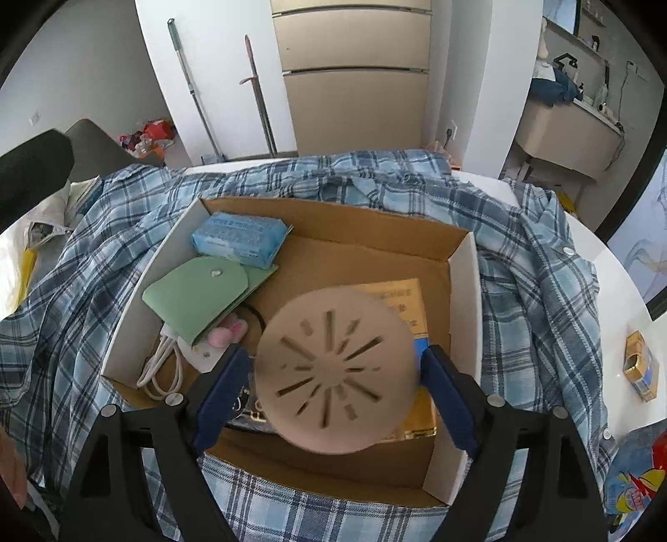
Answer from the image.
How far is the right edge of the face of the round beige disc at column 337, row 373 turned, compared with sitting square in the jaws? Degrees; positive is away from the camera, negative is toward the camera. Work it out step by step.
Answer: Normal (right, down, forward): [-0.05, -0.46, -0.89]
Line between the fingertips: [1.00, 0.00, 0.01]
Result: -3
